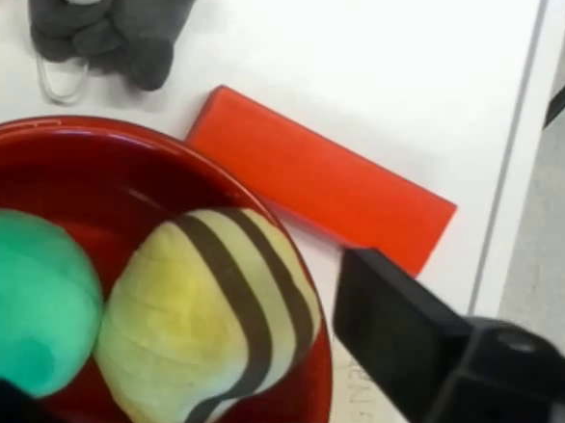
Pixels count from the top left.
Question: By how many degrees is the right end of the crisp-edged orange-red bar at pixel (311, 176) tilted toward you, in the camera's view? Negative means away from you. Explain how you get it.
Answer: Ends: right (437, 248); left (199, 112)
Axis, left to right (right, down, forward): (0.82, 0.50, 0.28)
Result: -17

